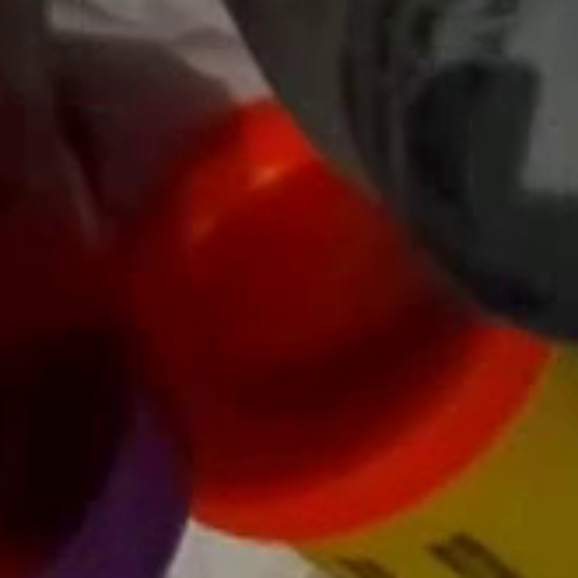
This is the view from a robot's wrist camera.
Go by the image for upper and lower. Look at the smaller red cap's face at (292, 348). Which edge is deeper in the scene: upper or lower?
the upper edge
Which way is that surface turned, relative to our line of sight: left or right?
left
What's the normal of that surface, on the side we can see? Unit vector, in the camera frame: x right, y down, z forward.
x=-0.40, y=-0.32, z=-0.86
